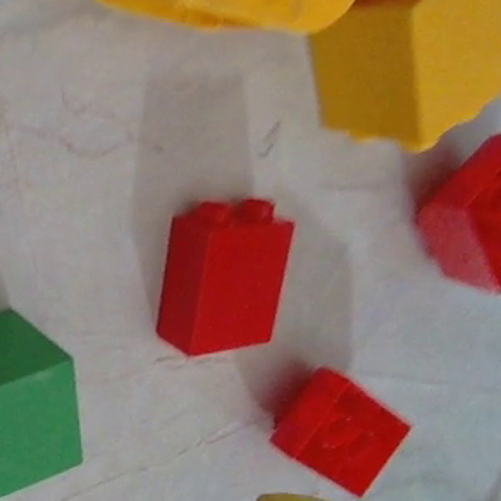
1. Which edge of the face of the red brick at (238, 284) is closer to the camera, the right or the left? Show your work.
Normal (right, down, forward): (0.68, 0.31, -0.66)
Result: left
